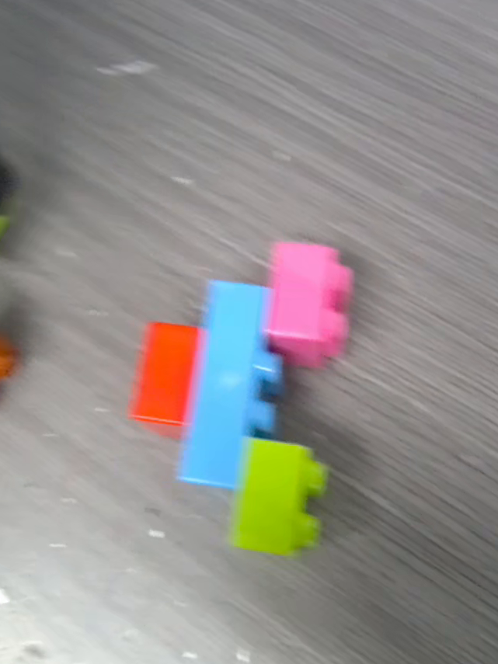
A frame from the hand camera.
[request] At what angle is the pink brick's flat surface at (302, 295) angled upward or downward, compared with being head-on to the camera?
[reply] Up by 25°.
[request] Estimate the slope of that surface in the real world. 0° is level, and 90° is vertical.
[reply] 3°.
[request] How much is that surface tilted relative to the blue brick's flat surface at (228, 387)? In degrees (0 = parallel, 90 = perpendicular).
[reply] 1°.
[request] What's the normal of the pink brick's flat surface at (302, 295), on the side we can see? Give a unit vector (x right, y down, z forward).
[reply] [-0.22, -0.36, -0.91]
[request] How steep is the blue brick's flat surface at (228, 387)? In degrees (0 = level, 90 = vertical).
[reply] 2°.
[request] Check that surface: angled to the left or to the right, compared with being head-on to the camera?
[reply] Left.
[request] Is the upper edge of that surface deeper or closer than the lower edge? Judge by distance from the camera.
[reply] Deeper.
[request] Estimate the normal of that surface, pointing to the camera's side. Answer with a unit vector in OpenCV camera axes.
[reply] [-0.20, -0.35, -0.91]
